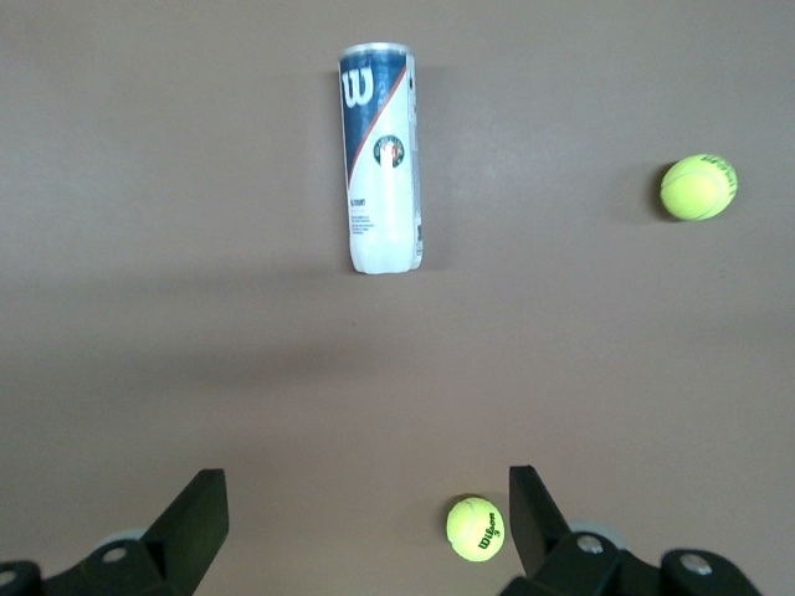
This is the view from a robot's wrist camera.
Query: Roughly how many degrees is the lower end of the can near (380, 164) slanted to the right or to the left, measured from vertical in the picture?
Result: 3 degrees right
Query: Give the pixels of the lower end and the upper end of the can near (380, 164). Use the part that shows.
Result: (385, 273) and (375, 43)
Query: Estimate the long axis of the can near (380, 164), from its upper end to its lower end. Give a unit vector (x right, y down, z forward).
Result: (0.04, 0.98, 0.18)
